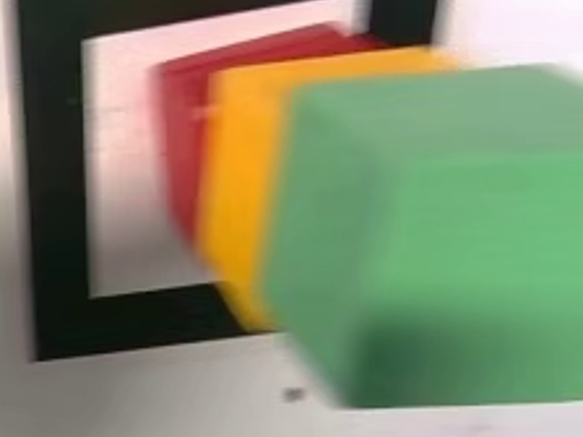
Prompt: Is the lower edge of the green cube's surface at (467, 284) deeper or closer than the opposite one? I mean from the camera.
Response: deeper

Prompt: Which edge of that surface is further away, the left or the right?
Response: the right edge

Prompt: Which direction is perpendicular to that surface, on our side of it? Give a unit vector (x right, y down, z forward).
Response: x=0.27, y=0.35, z=-0.90

